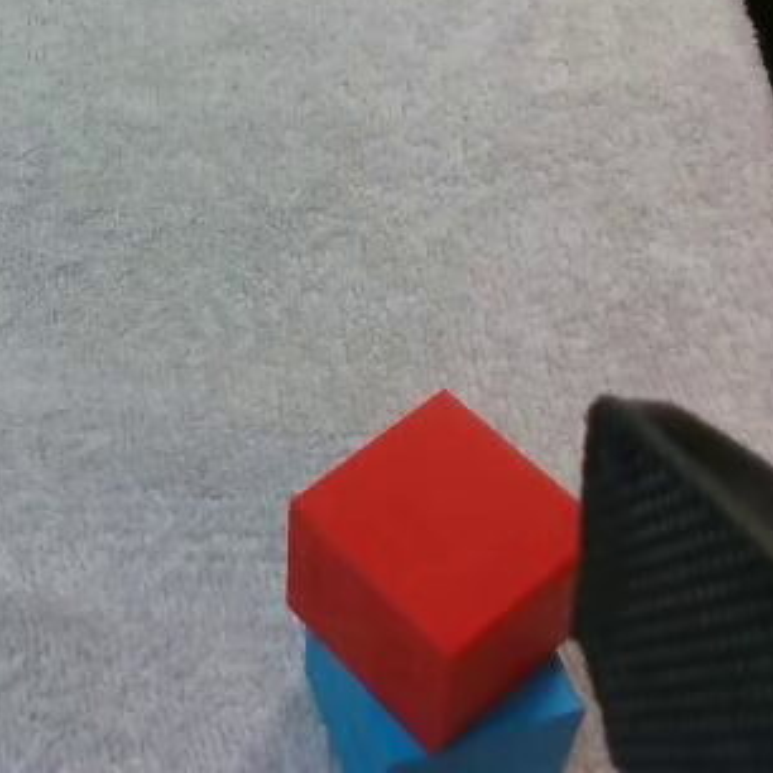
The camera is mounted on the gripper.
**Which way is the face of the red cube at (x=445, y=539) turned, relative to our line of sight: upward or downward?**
Up.

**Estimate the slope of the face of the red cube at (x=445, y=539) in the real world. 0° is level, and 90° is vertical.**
1 deg.

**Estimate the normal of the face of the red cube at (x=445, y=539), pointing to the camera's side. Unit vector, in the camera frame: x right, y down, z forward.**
x=0.05, y=-0.60, z=-0.80

